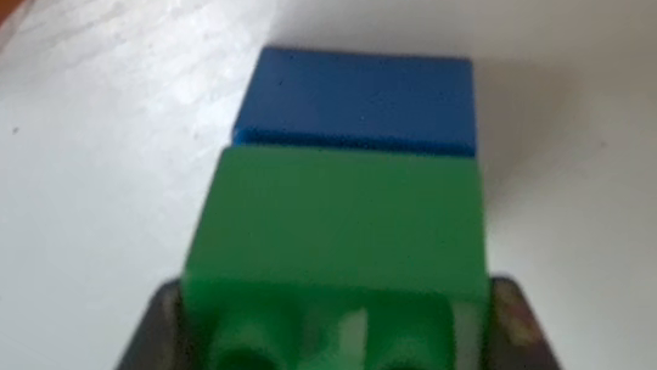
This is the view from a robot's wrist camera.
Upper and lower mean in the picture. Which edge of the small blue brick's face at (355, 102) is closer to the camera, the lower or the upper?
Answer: the lower edge
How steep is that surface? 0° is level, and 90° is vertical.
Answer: 90°
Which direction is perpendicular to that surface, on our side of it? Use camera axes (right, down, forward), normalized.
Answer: x=0.03, y=-0.78, z=-0.63
